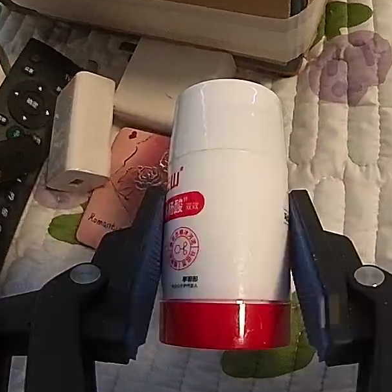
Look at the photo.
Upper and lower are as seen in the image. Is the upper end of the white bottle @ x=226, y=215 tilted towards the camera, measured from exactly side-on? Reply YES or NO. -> NO
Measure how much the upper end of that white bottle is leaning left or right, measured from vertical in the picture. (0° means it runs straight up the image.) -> 0°
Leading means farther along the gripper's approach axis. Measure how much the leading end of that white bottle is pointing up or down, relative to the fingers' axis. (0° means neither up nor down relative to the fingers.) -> Up by 43°
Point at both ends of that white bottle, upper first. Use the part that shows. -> x=226, y=79 and x=226, y=350
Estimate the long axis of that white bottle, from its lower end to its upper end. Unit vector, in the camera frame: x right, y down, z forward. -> [0.03, -0.95, 0.31]
